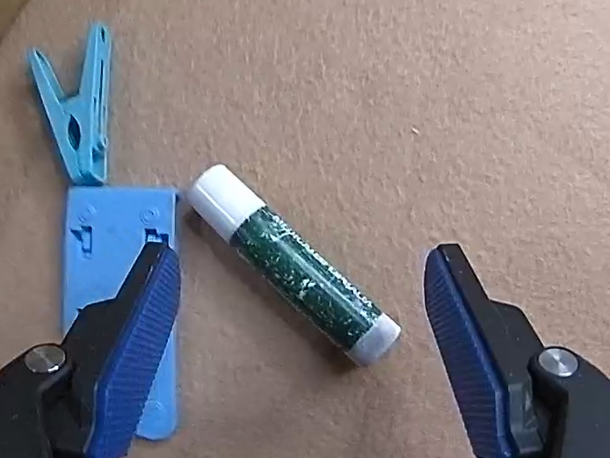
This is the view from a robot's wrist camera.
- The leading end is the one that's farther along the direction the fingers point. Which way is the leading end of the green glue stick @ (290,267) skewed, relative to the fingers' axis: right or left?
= left
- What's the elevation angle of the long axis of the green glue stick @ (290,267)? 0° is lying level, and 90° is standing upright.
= 0°
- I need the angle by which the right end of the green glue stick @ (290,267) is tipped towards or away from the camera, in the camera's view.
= towards by 7°
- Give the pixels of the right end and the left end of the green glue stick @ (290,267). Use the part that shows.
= (385,353) and (197,177)
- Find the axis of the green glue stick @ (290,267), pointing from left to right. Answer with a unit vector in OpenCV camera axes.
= [0.73, 0.67, -0.14]
